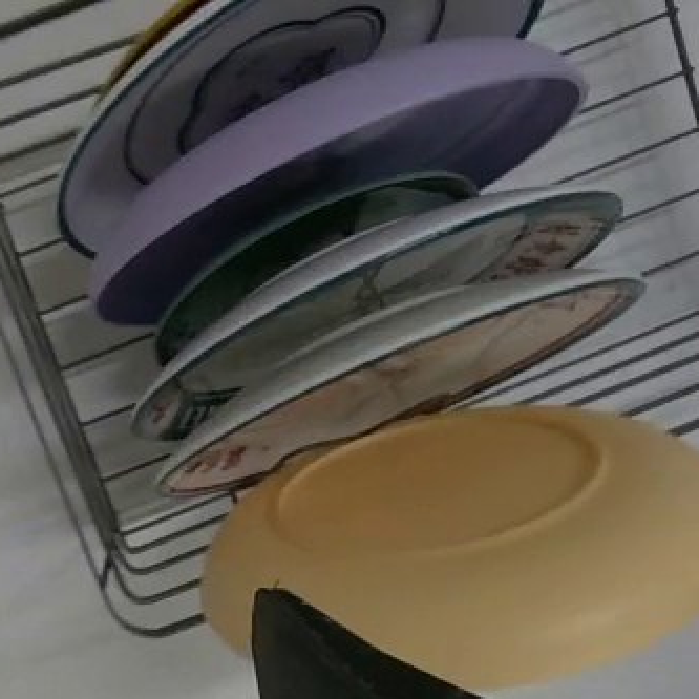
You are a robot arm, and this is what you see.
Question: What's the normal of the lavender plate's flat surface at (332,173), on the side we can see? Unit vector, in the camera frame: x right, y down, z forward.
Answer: x=0.38, y=0.91, z=-0.14

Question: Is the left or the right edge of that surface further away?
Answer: the right edge

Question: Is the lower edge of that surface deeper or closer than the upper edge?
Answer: deeper

